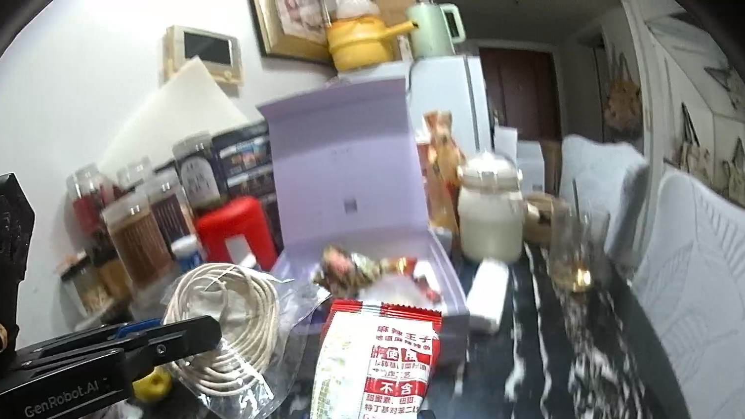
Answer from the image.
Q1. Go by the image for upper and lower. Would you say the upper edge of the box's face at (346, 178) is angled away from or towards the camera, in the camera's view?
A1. Away.

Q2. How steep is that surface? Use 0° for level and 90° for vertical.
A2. 66°.

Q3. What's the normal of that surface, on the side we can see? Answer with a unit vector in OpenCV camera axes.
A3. x=-0.05, y=-0.13, z=-0.99

